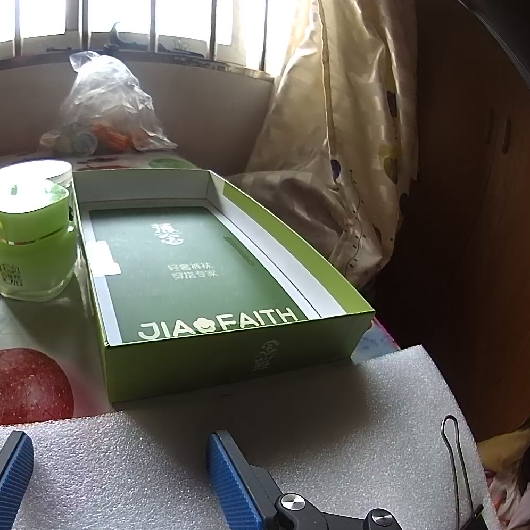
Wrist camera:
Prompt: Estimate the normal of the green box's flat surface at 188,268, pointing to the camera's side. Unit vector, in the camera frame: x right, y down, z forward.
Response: (0.26, -0.85, -0.46)

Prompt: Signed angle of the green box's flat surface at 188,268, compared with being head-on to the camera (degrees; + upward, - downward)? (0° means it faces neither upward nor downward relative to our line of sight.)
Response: 58

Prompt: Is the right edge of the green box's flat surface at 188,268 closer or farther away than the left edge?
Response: Farther away.

